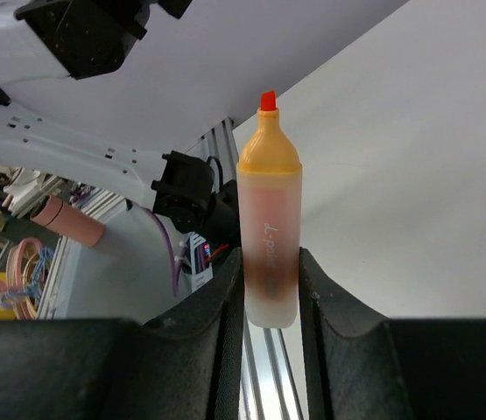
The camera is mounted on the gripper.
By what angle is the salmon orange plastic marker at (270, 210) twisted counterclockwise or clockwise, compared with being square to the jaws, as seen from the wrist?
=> CCW by 1 degree
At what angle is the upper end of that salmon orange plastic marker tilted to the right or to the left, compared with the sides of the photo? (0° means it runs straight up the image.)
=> left by 1 degree
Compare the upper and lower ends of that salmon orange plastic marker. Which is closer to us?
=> upper
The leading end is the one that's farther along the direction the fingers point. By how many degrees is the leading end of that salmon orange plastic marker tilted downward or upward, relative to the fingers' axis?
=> up by 65 degrees
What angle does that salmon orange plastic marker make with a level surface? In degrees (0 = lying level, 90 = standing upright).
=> 48 degrees
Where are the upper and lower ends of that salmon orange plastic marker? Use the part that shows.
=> (267, 92) and (273, 327)
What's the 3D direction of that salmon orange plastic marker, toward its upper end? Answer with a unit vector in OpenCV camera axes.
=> (-0.05, -0.91, -0.40)
